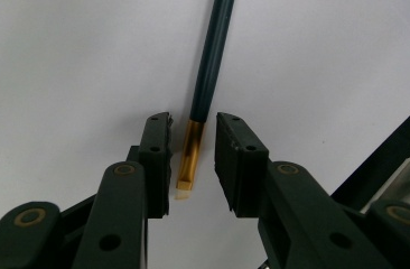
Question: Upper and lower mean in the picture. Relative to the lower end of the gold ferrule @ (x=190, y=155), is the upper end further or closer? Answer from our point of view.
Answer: closer

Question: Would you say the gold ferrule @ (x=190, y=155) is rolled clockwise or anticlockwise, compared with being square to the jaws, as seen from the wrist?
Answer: clockwise

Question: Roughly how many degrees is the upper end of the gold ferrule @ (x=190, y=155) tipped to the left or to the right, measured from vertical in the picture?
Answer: right by 11 degrees

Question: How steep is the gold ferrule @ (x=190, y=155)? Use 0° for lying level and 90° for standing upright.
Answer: 2 degrees

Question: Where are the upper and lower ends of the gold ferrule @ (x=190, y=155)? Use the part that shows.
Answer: (x=196, y=121) and (x=183, y=190)

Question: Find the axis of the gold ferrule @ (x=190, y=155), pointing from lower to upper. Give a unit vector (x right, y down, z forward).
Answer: (0.19, -0.93, -0.30)

